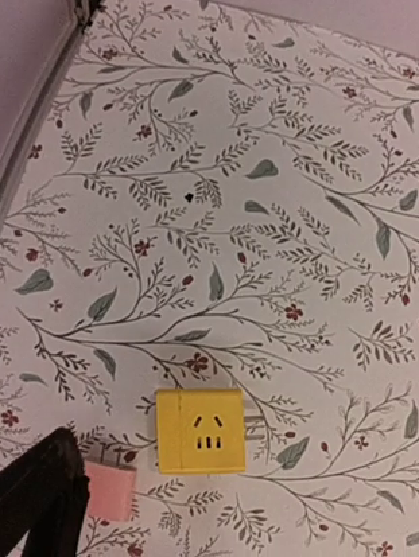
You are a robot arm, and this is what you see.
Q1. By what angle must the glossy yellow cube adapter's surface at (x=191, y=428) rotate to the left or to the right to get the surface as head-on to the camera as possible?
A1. turn it 2° left

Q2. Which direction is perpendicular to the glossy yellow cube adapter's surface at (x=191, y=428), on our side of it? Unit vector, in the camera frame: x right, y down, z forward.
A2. x=0.08, y=-0.27, z=-0.96

